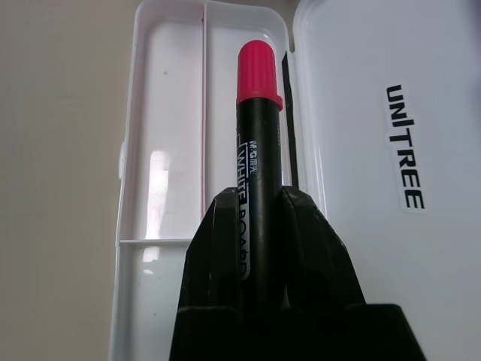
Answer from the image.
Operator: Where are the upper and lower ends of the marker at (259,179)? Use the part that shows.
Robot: (257,41) and (261,317)
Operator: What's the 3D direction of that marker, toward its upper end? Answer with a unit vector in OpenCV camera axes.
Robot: x=0.00, y=-0.97, z=0.25
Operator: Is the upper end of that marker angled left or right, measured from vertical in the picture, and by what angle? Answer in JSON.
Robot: {"direction": "left", "degrees": 1}
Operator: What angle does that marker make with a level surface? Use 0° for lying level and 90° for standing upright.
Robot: 1 deg
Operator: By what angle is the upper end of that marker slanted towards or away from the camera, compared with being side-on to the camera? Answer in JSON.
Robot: {"direction": "away", "degrees": 18}
